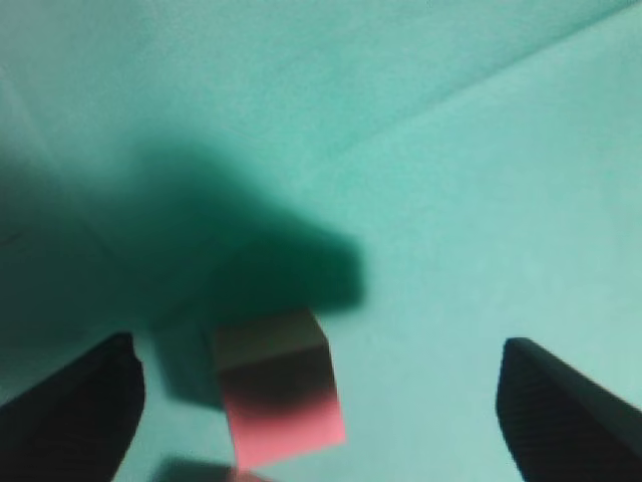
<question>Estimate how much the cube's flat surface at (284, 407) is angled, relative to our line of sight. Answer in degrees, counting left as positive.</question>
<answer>-10</answer>
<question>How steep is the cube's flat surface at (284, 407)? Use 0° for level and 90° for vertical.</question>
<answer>3 deg</answer>
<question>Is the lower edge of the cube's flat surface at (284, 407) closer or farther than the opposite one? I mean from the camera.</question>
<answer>farther</answer>
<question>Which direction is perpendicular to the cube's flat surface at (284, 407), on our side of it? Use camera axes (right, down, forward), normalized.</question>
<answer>(0.22, 0.15, -0.97)</answer>
